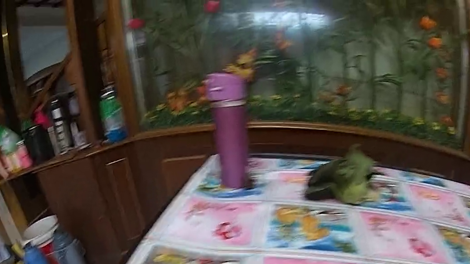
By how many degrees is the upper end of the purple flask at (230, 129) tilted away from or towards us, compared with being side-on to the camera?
11° towards
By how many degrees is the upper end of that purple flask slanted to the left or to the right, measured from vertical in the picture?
5° left
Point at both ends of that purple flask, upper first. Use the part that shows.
(225, 71) and (235, 189)
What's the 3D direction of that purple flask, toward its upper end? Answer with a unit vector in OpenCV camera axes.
(-0.07, -0.98, -0.20)
